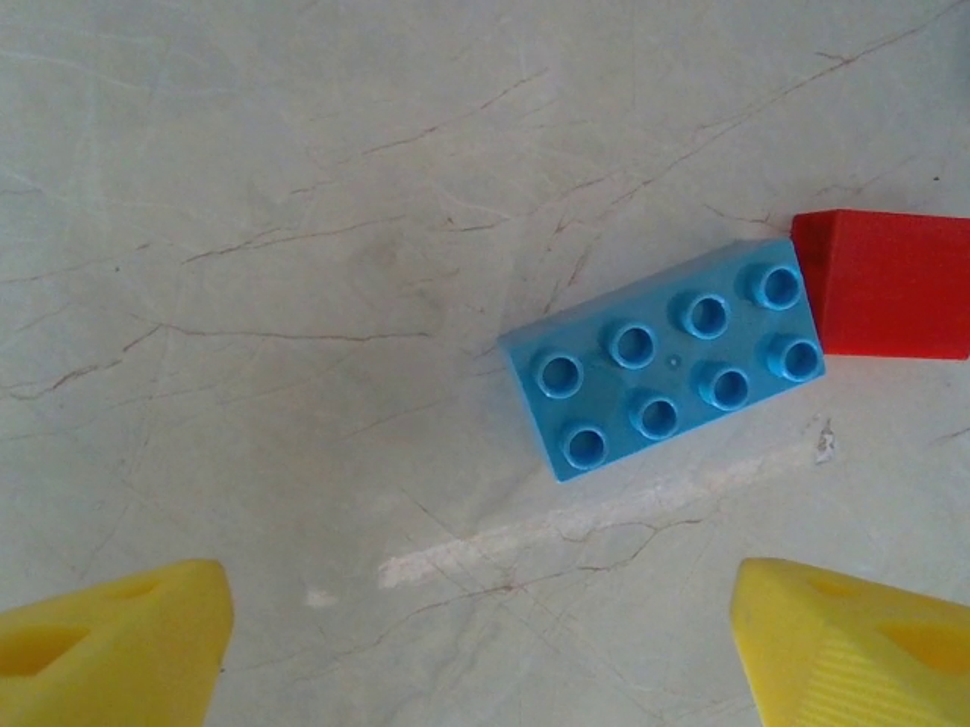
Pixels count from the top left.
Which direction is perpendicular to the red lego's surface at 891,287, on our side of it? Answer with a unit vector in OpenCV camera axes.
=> x=0.11, y=0.16, z=-0.98
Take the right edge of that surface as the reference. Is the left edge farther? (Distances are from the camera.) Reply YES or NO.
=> NO
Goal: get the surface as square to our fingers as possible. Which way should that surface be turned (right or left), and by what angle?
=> turn it left by 6°
